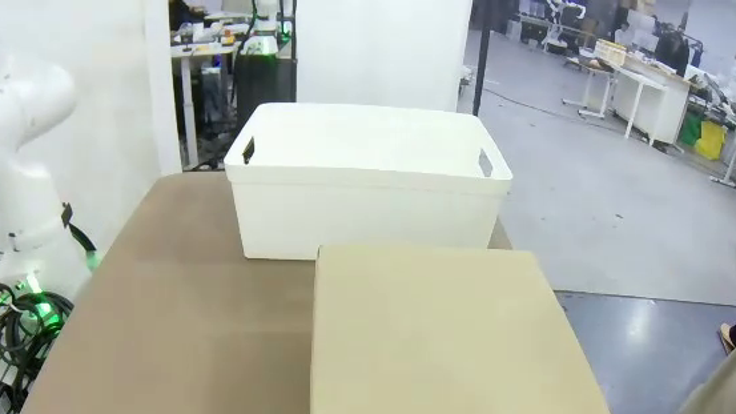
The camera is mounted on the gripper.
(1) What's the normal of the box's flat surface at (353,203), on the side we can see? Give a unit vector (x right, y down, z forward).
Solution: (-0.01, 0.55, -0.83)
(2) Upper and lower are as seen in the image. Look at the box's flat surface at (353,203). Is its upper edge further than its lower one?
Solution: No.
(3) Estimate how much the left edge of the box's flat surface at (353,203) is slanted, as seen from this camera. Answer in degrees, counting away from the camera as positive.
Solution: 2
